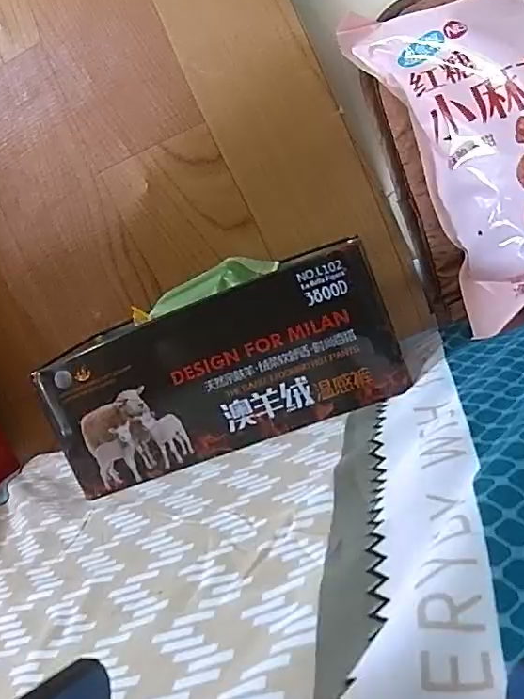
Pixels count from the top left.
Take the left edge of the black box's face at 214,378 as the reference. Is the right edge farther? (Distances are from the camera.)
No

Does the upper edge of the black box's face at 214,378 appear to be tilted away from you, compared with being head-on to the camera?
No

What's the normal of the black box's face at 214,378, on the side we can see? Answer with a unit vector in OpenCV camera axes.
(-0.11, 0.20, -0.97)

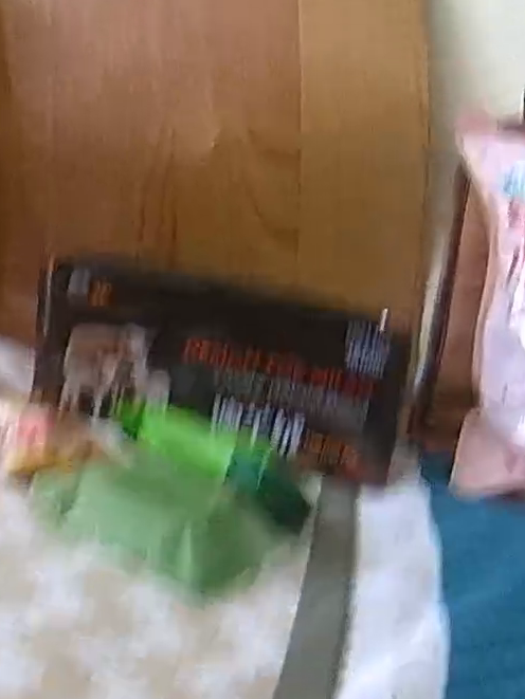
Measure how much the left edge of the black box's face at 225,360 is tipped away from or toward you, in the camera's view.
Away from me by 5°

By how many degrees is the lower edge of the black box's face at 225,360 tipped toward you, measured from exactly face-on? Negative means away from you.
-7

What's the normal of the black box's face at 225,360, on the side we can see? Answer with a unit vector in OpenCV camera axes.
(-0.05, 0.11, -0.99)

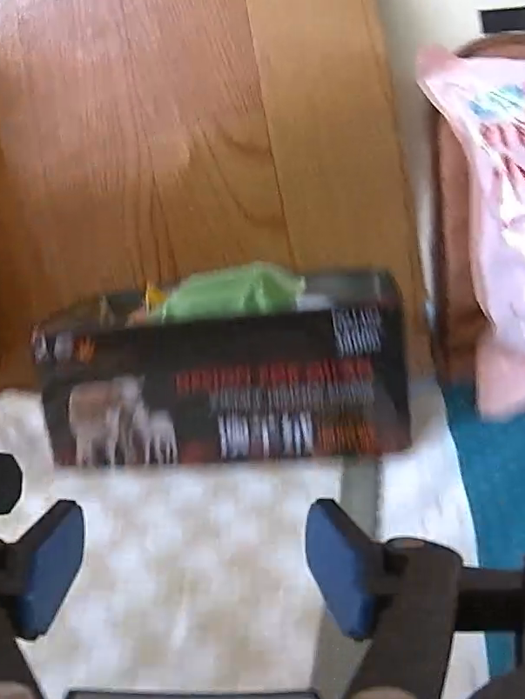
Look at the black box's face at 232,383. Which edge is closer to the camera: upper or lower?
The upper edge

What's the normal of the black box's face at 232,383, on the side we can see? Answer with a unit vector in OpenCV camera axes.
(-0.09, 0.21, -0.97)

